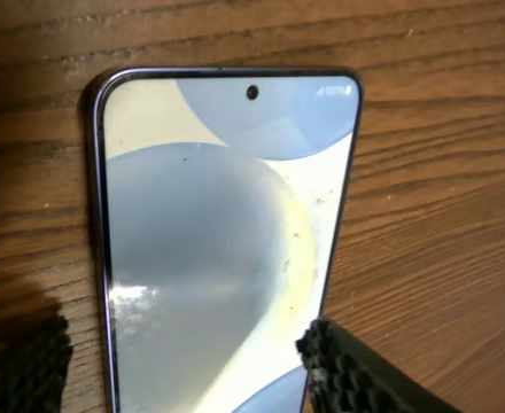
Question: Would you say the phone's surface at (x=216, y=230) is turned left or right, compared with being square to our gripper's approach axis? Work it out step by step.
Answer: Normal (right, down, forward): (0.57, 0.35, -0.74)
Fingers: (-0.19, -0.44, 0.88)
Result: right

